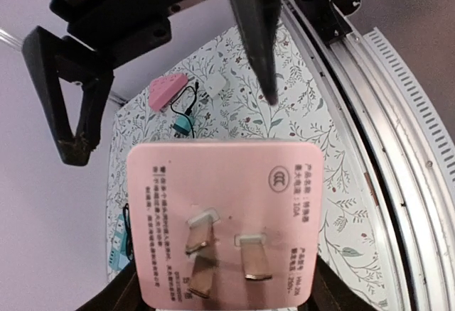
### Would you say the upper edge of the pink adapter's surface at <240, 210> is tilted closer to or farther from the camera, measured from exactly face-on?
Closer

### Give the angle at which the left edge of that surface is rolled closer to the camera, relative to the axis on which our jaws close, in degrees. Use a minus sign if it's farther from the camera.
1

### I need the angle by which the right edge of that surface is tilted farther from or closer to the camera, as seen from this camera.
Farther by 5°

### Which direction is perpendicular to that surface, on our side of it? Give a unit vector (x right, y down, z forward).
[0.02, 0.08, -1.00]

